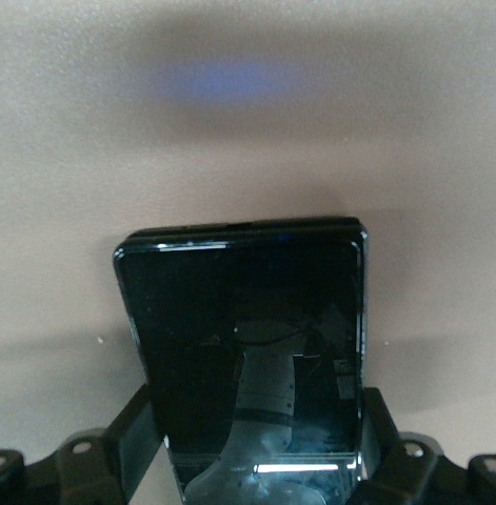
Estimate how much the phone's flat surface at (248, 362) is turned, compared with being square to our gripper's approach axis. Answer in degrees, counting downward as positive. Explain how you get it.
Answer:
Normal (right, down, forward): [-0.10, 0.36, -0.93]
Fingers: [0.10, -0.11, 0.99]
Result: 15
